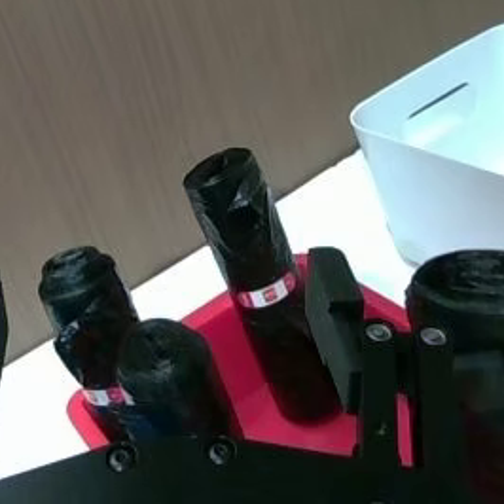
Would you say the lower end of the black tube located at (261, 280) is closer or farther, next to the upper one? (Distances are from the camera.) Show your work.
Ends: lower (309, 422); upper (218, 152)
Axis, upper to lower (right, down, forward): (0.28, 0.85, 0.45)
Result: Farther.
